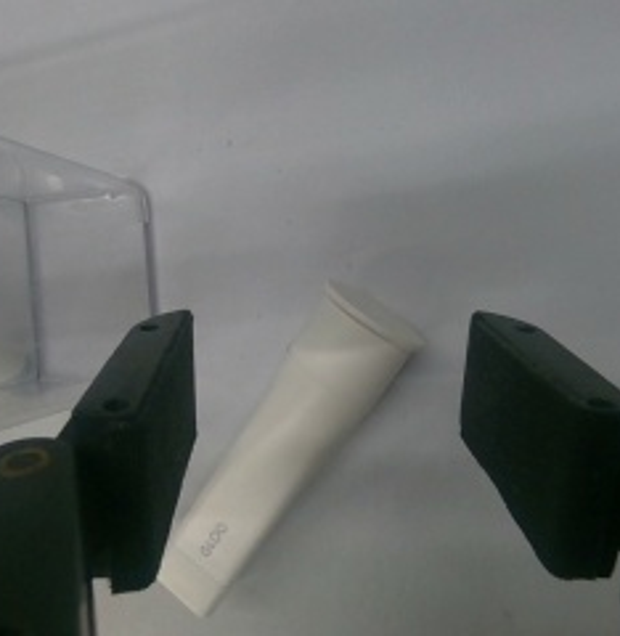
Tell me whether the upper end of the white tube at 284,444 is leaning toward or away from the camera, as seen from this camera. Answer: toward
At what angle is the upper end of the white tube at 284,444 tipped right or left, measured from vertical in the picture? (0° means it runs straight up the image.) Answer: right by 36 degrees
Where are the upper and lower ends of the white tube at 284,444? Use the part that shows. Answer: 383,305 and 174,597
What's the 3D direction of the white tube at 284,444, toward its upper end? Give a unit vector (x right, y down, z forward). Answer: [0.55, -0.81, -0.22]
